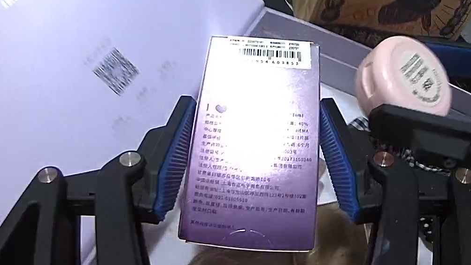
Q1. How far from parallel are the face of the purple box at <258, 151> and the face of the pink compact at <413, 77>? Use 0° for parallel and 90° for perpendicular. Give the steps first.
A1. Normal (right, down, forward): x=-0.03, y=-0.22, z=-0.98
Other normal: x=0.17, y=-0.28, z=-0.95
Result: 12°

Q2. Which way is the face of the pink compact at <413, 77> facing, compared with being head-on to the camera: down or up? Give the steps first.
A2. Normal (right, down, forward): x=0.17, y=-0.28, z=-0.95
Result: up

